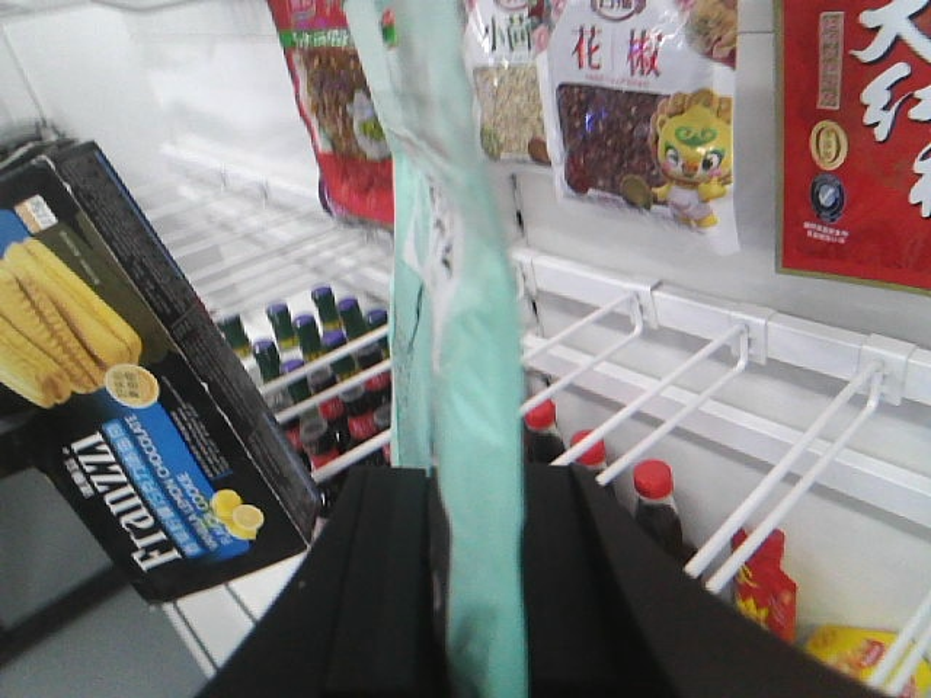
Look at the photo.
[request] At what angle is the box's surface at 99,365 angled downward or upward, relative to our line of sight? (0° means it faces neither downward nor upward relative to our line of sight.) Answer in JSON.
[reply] {"direction": "down", "degrees": 32}
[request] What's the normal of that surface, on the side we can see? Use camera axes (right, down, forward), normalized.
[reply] x=0.09, y=0.48, z=-0.87
